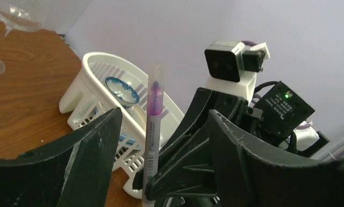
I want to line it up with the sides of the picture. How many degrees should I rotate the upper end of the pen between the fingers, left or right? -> turn it left by 5 degrees
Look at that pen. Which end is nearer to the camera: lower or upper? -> the upper end
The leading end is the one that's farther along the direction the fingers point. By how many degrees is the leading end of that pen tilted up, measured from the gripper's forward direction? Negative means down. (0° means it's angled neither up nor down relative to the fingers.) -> 49
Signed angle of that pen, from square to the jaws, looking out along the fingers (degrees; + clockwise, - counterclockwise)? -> 7
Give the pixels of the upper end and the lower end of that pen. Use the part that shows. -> [158, 63] and [146, 206]
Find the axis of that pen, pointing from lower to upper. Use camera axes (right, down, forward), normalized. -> [0.09, -0.97, -0.24]
